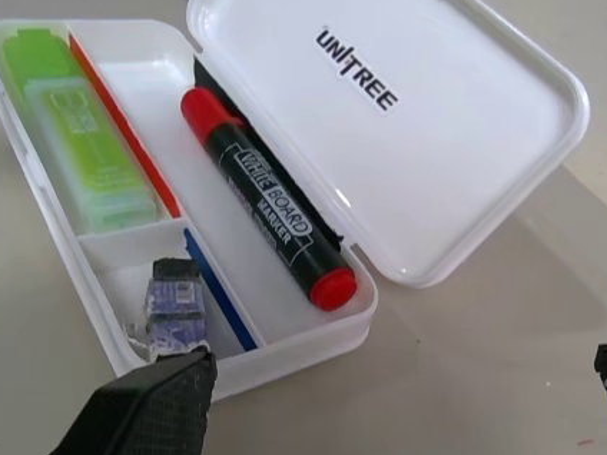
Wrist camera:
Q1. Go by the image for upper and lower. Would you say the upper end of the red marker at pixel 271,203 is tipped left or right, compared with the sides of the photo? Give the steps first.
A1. Ends: upper 189,91; lower 345,303
Result: left

